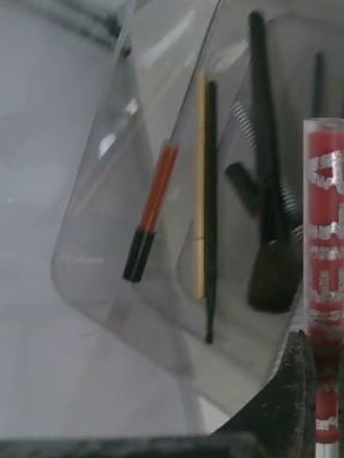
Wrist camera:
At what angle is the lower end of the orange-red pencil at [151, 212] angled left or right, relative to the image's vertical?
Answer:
Left by 16°.
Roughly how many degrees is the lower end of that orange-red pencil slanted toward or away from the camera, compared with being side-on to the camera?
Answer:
Away by 5°.
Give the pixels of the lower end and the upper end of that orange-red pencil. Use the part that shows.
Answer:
[130, 281] and [172, 141]
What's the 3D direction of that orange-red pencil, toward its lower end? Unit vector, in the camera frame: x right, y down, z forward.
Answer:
(-0.29, 0.95, 0.11)
